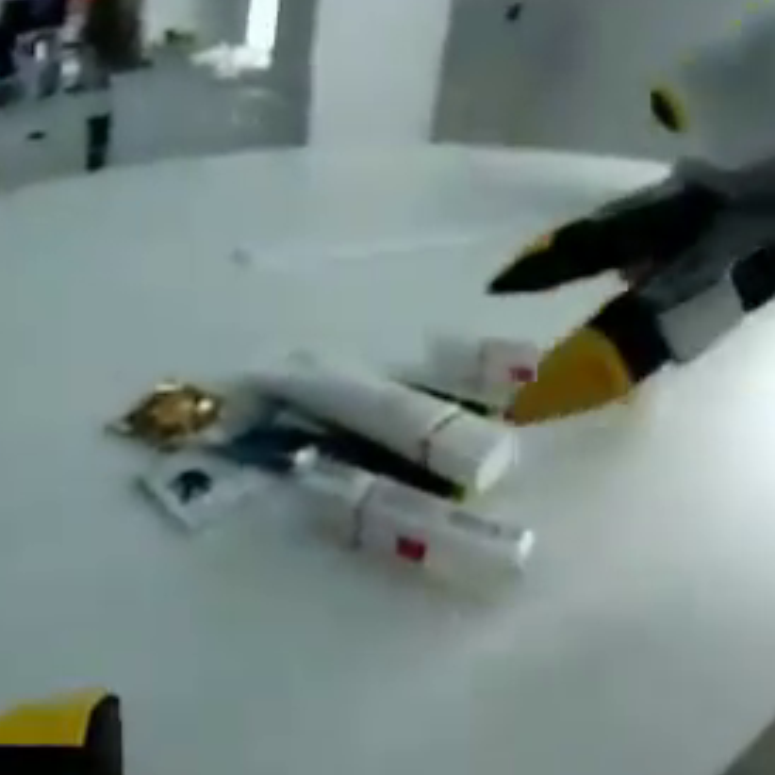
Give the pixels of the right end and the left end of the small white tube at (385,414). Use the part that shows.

(511,466) and (259,361)

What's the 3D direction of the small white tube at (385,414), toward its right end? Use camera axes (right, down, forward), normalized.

[0.79, 0.31, -0.53]

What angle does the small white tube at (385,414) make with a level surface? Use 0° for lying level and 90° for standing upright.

5°

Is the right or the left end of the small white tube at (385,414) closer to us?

the right end

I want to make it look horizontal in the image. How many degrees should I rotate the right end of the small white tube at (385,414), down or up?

turn it up by 23°

